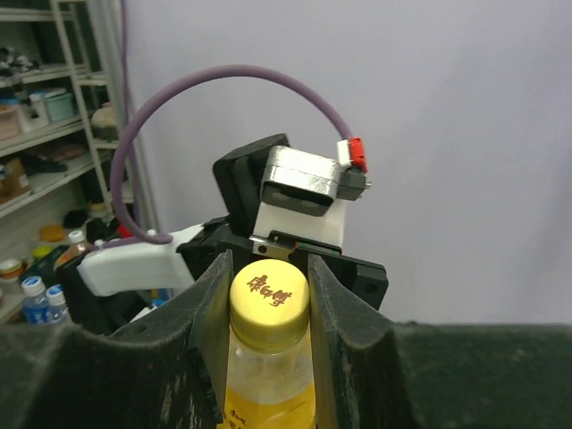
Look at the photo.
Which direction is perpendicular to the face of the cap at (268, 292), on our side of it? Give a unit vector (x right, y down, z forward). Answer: x=0.04, y=-0.78, z=-0.63
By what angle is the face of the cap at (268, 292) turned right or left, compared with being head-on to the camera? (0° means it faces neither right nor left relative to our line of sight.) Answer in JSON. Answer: {"direction": "none", "degrees": 0}
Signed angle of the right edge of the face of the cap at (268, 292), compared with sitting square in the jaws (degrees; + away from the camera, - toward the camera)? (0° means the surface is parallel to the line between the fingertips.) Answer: 4
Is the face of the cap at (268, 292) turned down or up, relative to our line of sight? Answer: up
